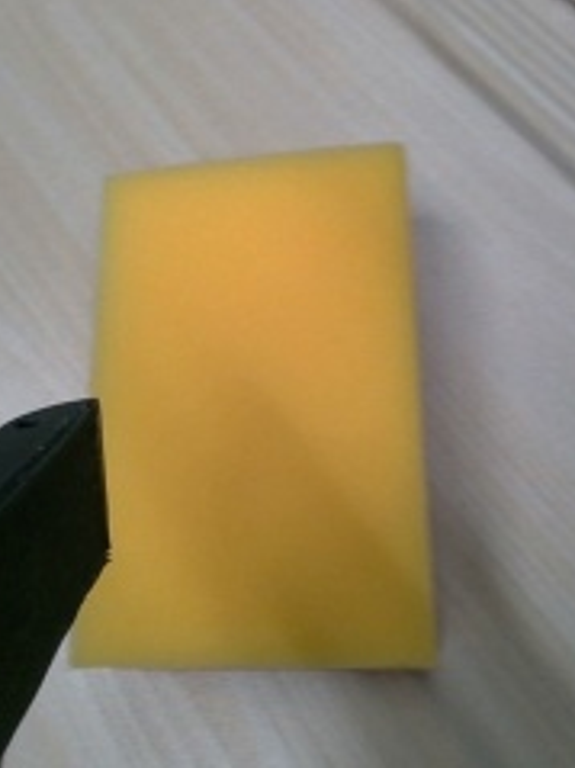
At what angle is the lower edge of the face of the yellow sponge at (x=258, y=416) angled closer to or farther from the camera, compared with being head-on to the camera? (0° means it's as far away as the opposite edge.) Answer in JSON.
{"direction": "closer", "degrees": 12}
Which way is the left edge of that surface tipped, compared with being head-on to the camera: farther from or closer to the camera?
Farther.
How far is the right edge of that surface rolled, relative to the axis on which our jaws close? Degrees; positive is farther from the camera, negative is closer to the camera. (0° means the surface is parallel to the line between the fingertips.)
-10
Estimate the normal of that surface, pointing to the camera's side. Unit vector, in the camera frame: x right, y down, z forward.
[-0.21, -0.25, -0.95]
